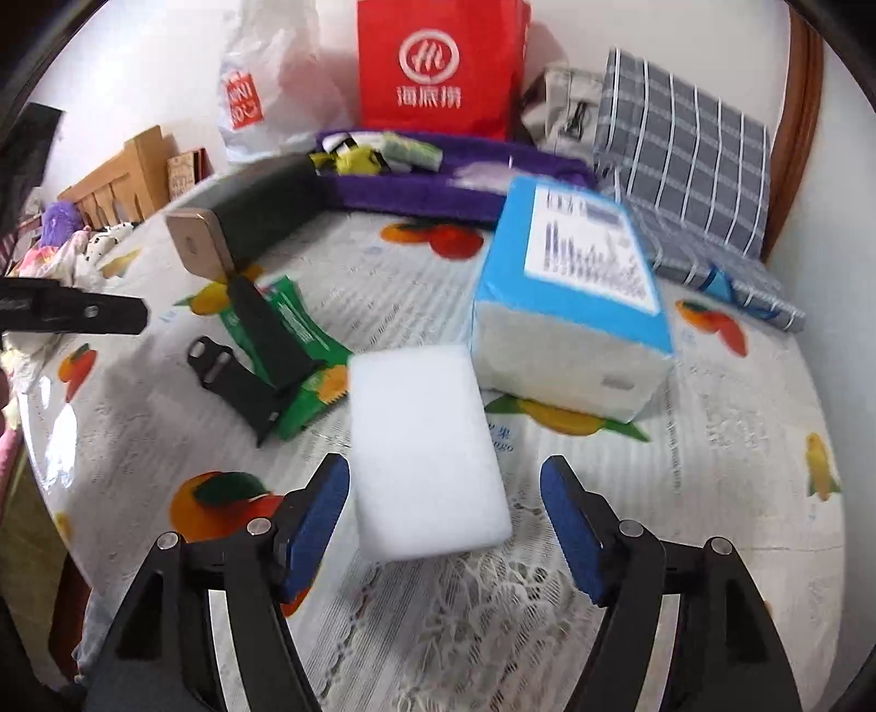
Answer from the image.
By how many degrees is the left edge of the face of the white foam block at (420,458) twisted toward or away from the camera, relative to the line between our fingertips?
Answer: Toward by 1 degree.
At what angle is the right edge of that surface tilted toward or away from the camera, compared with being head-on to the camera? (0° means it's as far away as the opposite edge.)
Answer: Toward by 2 degrees.
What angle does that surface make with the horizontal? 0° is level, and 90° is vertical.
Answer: 8 degrees.
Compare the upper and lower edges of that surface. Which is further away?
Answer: Upper.
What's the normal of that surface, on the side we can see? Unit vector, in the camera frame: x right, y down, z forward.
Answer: (0.01, -0.54, -0.84)
